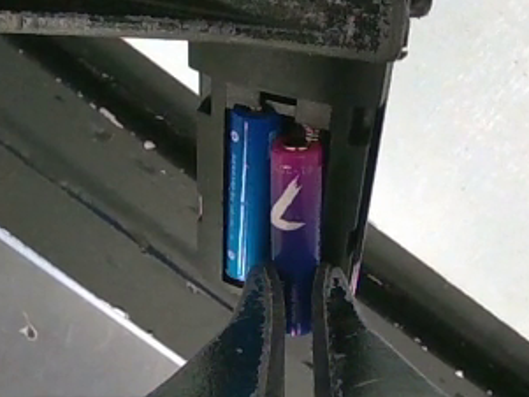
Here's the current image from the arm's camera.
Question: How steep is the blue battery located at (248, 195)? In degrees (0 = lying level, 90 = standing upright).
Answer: 2 deg

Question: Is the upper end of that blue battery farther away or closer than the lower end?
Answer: closer

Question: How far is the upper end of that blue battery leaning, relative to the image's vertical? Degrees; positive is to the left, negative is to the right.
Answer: -2

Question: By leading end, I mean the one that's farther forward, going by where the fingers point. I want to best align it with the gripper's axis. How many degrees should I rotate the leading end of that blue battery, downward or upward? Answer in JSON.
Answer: {"turn": "down", "degrees": 67}

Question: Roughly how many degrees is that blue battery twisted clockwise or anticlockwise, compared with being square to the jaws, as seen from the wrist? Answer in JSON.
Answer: {"direction": "clockwise", "degrees": 5}

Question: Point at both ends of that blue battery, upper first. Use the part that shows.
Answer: (250, 108) and (245, 282)

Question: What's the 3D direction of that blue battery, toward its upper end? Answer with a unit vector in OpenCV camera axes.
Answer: (0.04, -0.88, -0.47)

